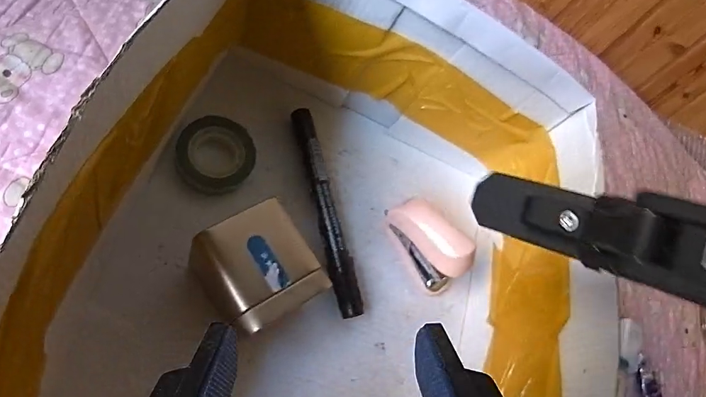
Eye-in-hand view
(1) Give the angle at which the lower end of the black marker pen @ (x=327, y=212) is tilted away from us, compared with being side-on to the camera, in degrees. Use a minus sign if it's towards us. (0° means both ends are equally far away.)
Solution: -16
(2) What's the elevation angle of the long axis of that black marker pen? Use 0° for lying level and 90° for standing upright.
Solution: 2 degrees
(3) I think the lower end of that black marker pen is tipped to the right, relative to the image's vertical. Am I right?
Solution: Yes
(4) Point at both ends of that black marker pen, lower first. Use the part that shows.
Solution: (x=353, y=317) and (x=300, y=108)
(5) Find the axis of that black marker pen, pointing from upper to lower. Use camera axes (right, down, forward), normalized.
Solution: [0.25, 0.93, -0.28]
